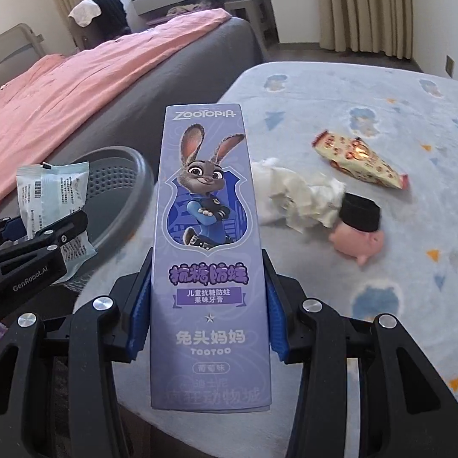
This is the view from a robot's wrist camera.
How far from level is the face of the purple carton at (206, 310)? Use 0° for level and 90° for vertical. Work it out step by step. Normal (right, down, forward): (0.04, -0.42, -0.91)
Up: (-0.20, -0.56, -0.80)
Result: 17 degrees
